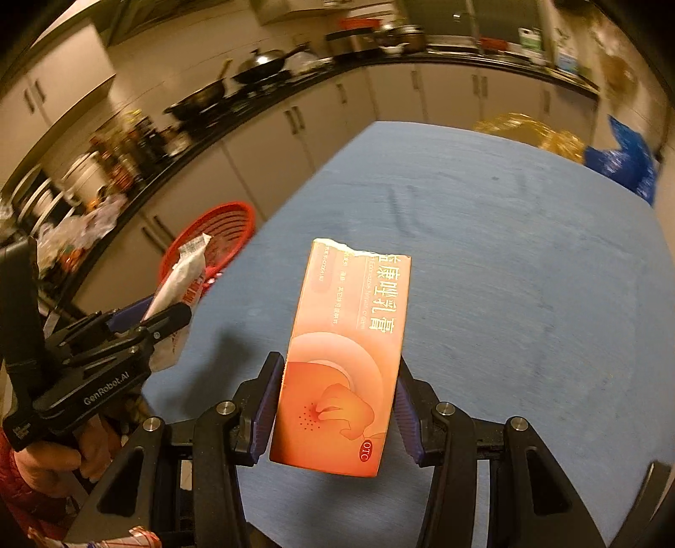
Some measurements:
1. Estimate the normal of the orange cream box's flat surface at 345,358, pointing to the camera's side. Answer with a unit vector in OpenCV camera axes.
(-0.09, -0.38, -0.92)
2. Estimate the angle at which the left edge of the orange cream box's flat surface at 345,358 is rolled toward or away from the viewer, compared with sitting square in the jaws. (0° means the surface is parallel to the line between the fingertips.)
away from the viewer by 6°
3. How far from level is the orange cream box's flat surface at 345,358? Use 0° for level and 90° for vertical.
18°
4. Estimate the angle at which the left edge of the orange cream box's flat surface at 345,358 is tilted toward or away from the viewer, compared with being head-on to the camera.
away from the viewer by 3°
